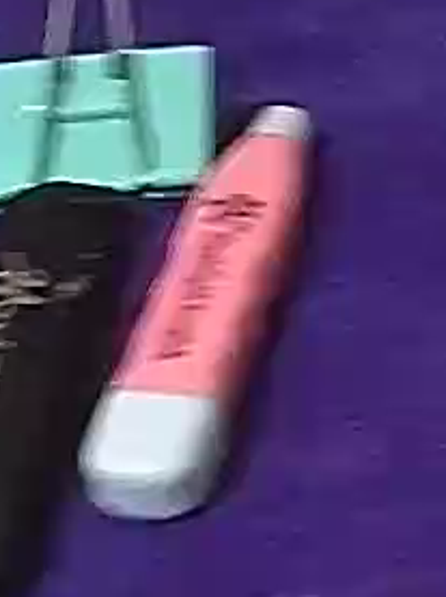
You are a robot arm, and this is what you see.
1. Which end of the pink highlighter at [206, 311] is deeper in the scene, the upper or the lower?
upper
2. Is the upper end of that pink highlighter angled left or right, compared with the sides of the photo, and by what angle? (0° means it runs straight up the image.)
right by 21°
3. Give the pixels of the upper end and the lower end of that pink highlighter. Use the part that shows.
[291, 104] and [131, 521]
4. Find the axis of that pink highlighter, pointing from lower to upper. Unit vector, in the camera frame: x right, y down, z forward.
(0.24, -0.66, 0.71)
